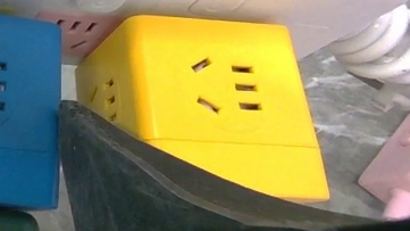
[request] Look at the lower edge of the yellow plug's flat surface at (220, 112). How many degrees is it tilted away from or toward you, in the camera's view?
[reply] 20 degrees toward me
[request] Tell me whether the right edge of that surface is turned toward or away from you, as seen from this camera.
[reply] away from me
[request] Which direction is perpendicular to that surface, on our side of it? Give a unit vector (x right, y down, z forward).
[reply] x=0.52, y=-0.28, z=-0.81
